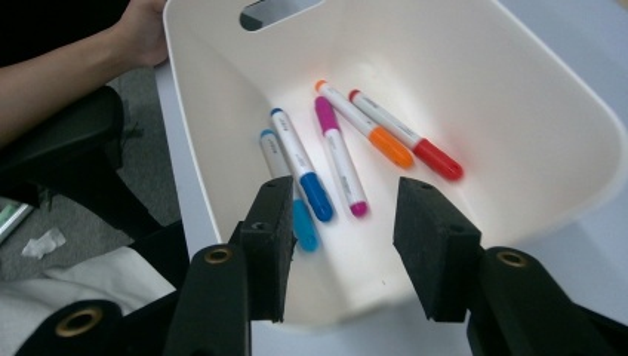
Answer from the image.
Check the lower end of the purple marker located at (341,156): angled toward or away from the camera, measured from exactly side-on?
Toward
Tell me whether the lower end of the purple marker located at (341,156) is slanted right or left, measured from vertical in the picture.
Right
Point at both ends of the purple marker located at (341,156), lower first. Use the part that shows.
(362,215) and (319,97)
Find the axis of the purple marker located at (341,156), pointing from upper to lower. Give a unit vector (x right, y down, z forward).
(0.27, 0.87, -0.42)
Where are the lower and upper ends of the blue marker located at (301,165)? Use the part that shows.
(327,221) and (274,109)
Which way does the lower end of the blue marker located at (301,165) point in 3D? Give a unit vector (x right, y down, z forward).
(0.39, 0.80, -0.45)
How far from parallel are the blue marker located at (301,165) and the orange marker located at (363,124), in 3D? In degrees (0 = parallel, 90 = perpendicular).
15 degrees
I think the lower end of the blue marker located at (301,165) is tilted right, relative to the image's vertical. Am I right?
Yep
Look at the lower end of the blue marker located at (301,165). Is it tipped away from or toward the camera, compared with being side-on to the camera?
Toward
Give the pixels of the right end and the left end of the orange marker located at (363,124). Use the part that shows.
(410,165) and (316,83)
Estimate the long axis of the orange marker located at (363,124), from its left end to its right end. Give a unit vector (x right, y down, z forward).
(0.60, 0.66, -0.45)
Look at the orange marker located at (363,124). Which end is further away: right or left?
Left
